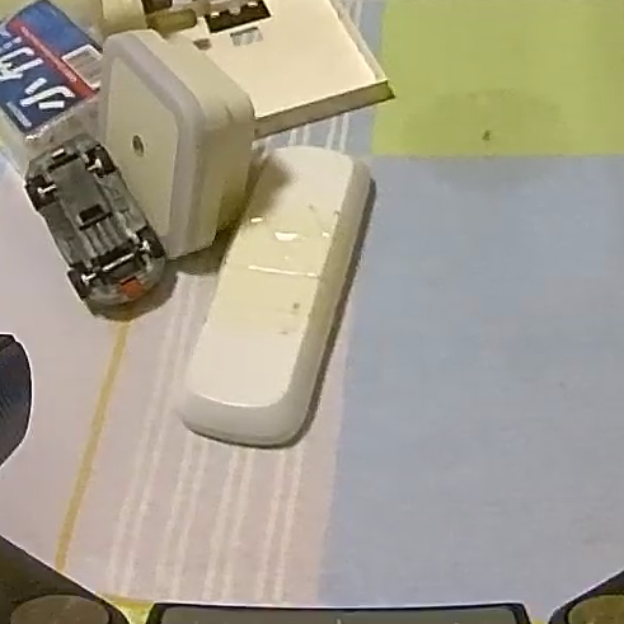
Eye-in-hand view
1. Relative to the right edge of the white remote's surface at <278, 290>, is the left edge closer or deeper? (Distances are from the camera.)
deeper
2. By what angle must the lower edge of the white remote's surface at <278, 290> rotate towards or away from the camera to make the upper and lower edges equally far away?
turn it 34° away from the camera
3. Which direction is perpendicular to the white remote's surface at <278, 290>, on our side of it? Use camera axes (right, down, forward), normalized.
(-0.11, -0.54, -0.84)
